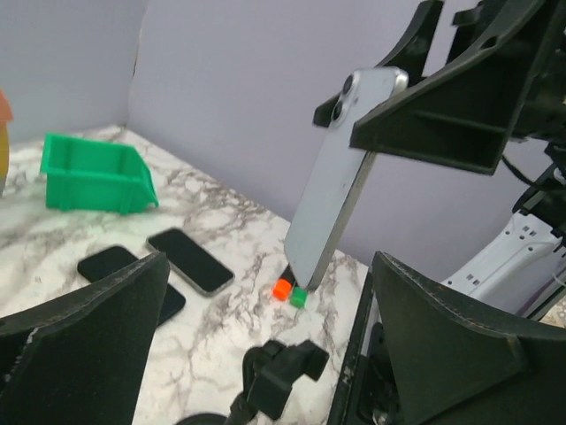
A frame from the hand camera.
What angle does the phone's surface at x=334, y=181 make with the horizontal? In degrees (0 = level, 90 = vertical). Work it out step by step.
Normal (right, down, forward): x=-0.92, y=-0.24, z=-0.31
Up: x=0.37, y=-0.79, z=-0.48
Result: 90°.
